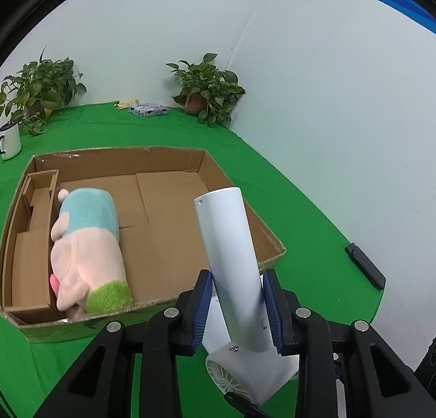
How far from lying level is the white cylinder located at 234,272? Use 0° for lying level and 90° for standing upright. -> 41 deg
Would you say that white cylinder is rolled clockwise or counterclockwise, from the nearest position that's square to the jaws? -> Counterclockwise
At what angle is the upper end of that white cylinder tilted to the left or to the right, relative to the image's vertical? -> 14 deg to the left
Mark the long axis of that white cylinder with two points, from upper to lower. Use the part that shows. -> 214,190 and 256,353
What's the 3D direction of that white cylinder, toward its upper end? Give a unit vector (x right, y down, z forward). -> [-0.23, -0.97, -0.01]
